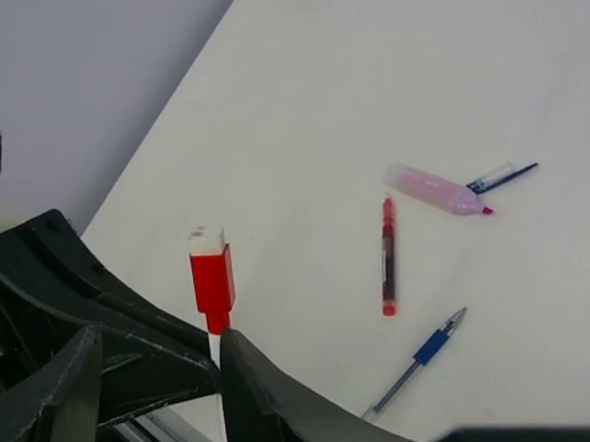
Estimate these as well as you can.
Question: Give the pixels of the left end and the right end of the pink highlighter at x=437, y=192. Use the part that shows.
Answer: x=386, y=171 and x=492, y=214

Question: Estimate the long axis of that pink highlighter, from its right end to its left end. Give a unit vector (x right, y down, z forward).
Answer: (-0.62, -0.38, 0.68)

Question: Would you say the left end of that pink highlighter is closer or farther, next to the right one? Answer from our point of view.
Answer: Farther

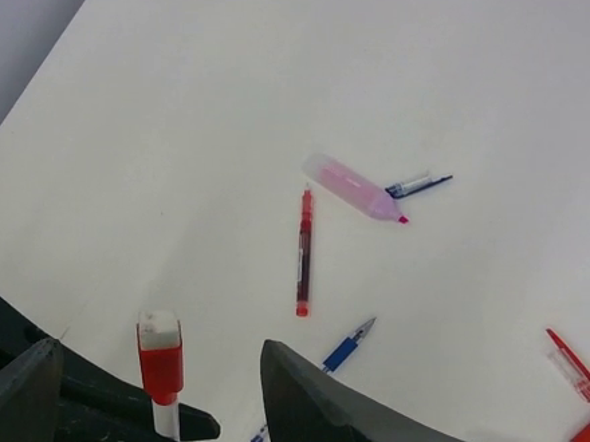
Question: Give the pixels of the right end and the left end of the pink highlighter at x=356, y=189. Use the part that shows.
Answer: x=406, y=222 and x=307, y=158

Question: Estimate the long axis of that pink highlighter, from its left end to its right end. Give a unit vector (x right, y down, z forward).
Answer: (0.70, 0.55, -0.46)

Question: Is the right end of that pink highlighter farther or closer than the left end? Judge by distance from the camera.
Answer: Closer

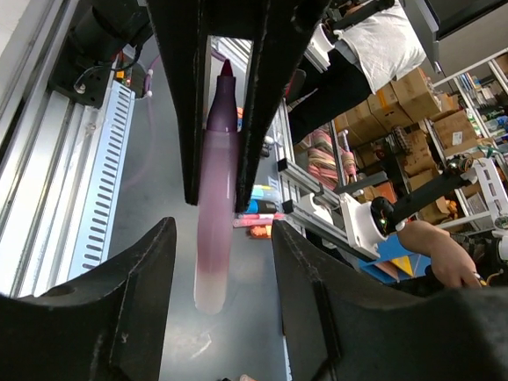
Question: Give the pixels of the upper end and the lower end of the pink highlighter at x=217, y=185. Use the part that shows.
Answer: x=227, y=60 and x=207, y=313

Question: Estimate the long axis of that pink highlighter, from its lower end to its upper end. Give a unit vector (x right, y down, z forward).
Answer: (0.10, -0.96, -0.27)

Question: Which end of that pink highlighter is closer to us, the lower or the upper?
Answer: The upper end

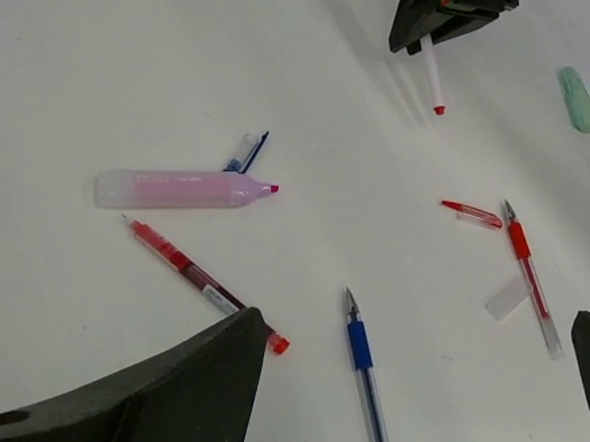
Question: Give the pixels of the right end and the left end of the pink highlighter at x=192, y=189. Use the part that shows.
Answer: x=278, y=190 and x=94, y=188

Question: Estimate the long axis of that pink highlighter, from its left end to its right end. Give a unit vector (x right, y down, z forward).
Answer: (0.97, -0.02, 0.23)

